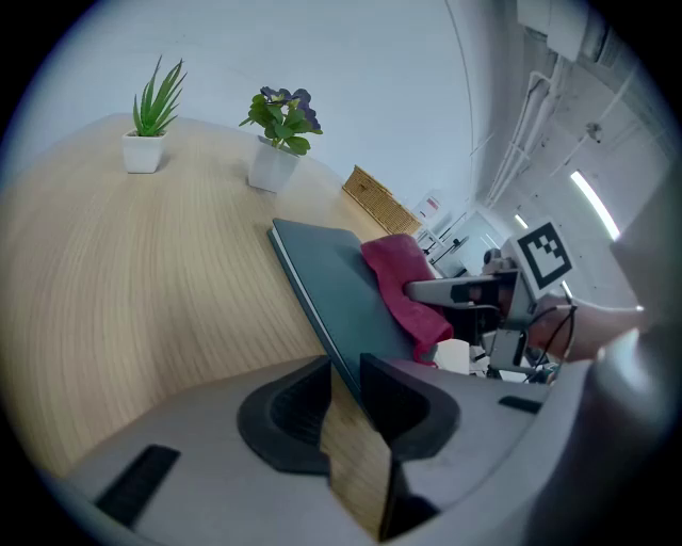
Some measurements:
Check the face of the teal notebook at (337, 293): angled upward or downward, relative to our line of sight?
Upward

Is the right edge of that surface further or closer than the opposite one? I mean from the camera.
Further

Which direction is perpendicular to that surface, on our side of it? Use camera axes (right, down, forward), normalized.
(0.55, -0.61, -0.57)

